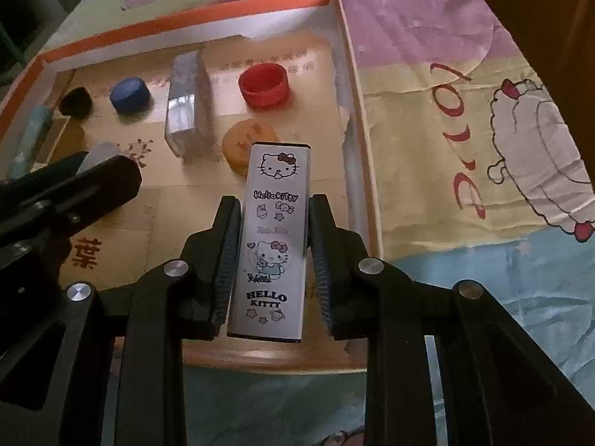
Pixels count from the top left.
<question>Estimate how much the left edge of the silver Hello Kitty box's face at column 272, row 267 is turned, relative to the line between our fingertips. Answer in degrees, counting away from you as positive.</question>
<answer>6</answer>
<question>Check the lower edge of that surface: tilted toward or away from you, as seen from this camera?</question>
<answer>toward me</answer>
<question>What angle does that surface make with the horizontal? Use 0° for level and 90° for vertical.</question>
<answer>6°</answer>
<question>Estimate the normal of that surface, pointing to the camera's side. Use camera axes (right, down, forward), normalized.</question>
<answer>x=-0.04, y=-0.32, z=-0.95</answer>
